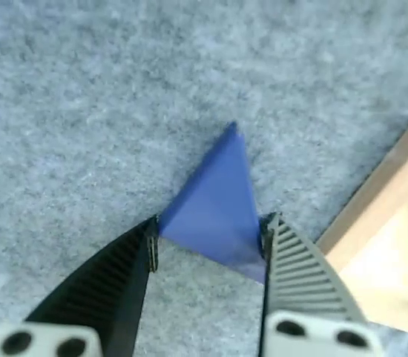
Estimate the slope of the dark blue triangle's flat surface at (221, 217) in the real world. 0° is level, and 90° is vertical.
2°

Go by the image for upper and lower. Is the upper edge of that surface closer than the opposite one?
Yes

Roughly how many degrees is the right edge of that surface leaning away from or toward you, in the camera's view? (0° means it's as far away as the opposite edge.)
3° away

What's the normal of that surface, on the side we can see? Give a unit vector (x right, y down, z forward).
x=0.00, y=0.55, z=-0.84

